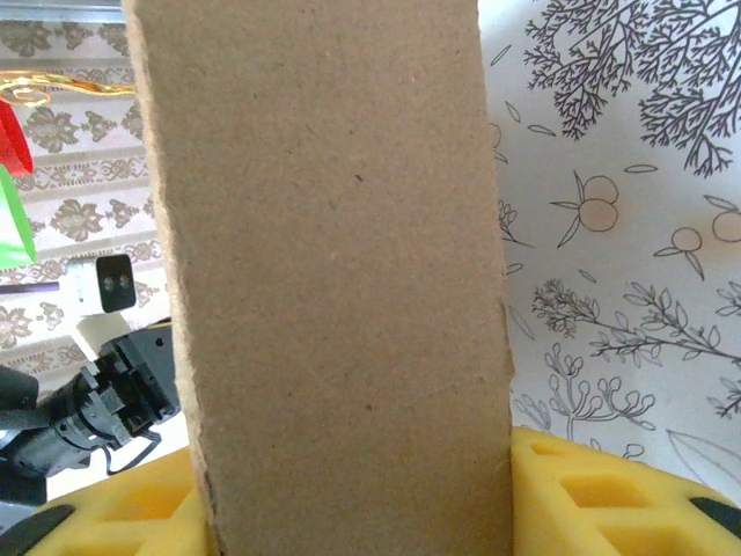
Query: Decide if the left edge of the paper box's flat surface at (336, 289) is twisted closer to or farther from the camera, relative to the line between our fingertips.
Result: Closer.
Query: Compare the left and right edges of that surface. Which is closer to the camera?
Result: The left edge.
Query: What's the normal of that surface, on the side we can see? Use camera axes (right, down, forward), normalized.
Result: x=0.35, y=0.07, z=-0.93
